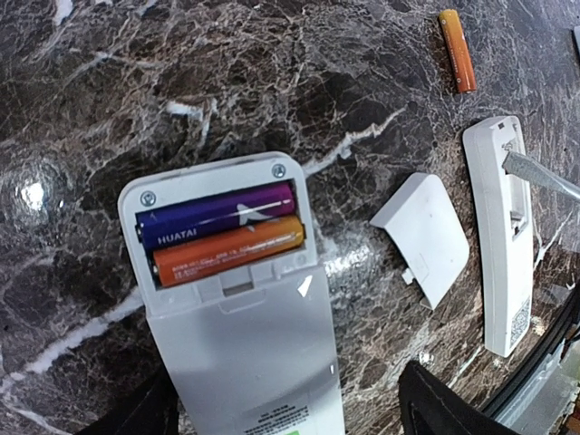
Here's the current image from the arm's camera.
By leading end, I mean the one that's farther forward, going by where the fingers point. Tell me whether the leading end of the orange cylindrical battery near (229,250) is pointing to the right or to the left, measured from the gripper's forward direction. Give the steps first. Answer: Ends: right (303,227); left (155,273)
Axis, left to right (right, down, forward): x=0.89, y=-0.27, z=0.35
Fingers: x=-0.02, y=-0.40, z=0.92
Result: right
